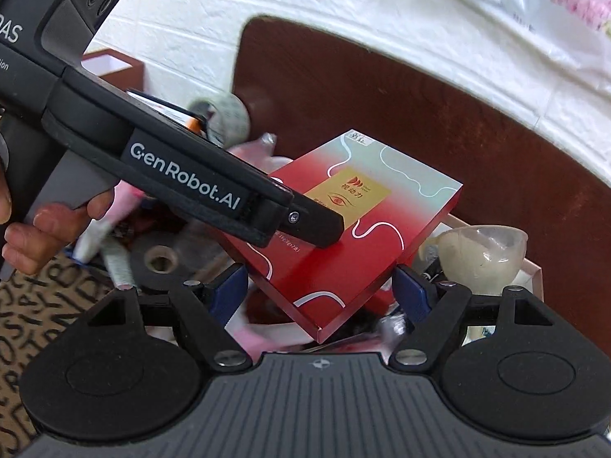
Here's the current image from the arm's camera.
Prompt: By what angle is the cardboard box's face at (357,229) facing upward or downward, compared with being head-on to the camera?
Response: upward by 41 degrees

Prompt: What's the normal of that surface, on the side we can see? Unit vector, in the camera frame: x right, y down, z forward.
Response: (-0.06, -0.65, -0.76)

